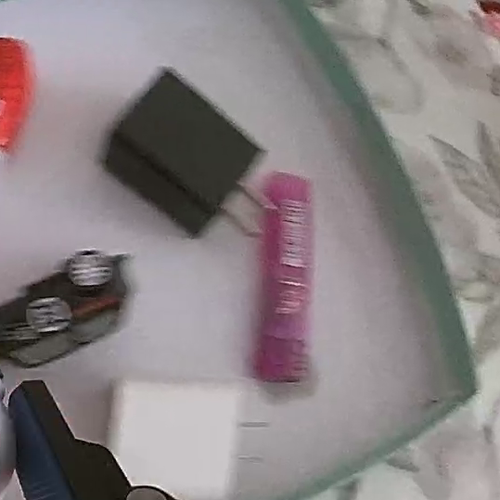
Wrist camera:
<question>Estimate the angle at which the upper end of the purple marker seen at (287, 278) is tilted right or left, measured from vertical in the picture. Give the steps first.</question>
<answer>Ends: upper (288, 172); lower (277, 382)
Result: right by 3 degrees</answer>
